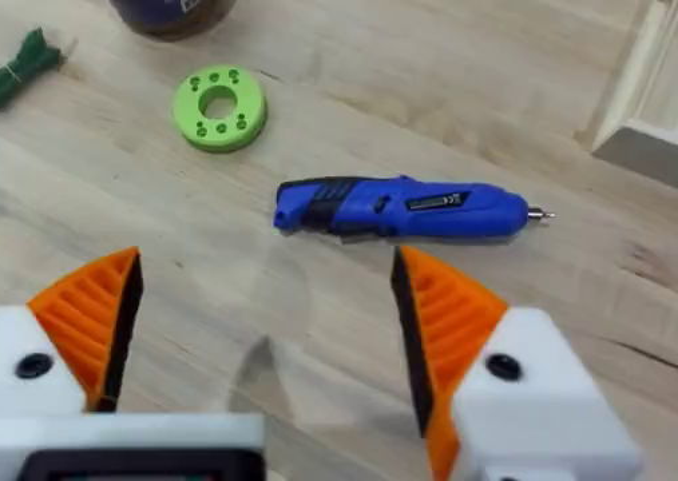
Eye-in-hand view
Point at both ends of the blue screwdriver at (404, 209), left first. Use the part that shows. (275, 201) and (553, 218)
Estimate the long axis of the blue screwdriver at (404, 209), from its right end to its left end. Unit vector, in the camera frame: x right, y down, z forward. (-1.00, -0.07, 0.02)
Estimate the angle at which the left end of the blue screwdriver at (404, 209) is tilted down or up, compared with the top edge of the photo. Up by 3°.
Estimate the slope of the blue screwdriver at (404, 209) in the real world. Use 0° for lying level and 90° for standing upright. 2°.
